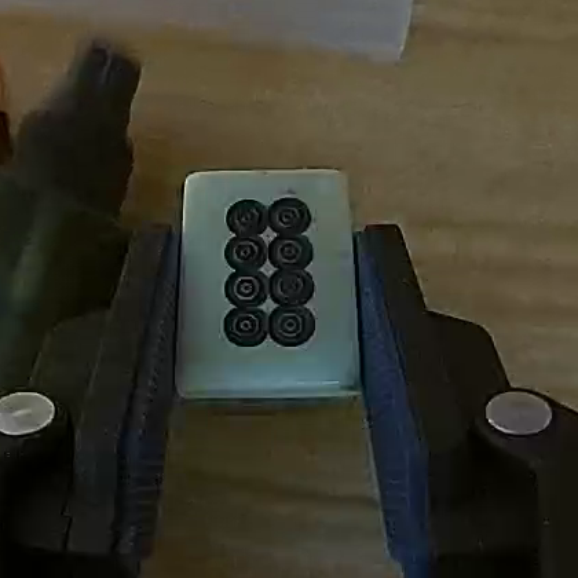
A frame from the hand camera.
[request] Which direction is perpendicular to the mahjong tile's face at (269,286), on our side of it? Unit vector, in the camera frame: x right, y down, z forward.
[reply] [-0.03, -0.38, -0.93]
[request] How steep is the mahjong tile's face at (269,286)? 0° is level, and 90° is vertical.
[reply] 4°.
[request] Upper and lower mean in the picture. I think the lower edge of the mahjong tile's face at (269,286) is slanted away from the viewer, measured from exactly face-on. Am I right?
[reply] No.
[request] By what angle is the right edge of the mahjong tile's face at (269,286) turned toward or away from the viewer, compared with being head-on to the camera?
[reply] Toward the viewer by 3°.
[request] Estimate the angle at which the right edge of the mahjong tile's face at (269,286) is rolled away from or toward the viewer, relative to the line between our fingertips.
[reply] Toward the viewer by 4°.
